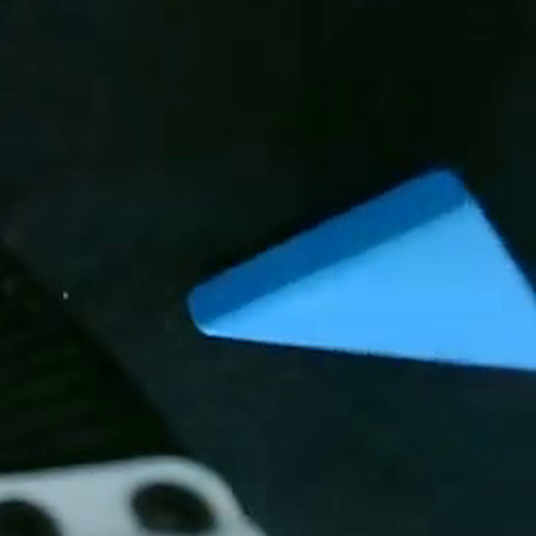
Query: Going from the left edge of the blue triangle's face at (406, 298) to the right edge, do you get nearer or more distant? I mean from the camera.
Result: More distant
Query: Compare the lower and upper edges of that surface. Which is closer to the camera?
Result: The upper edge
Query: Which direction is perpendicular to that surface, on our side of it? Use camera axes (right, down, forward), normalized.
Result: x=0.24, y=0.68, z=-0.70
